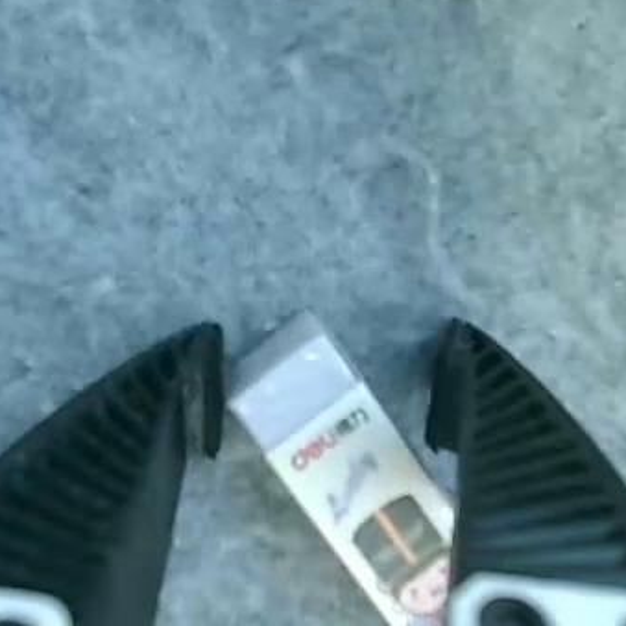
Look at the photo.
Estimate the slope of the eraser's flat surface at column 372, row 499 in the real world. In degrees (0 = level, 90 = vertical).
2 degrees
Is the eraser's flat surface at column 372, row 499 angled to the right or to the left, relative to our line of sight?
to the right
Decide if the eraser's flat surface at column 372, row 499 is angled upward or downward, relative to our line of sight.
downward
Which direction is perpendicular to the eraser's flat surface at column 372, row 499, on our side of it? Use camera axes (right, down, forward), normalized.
x=0.12, y=0.21, z=-0.97
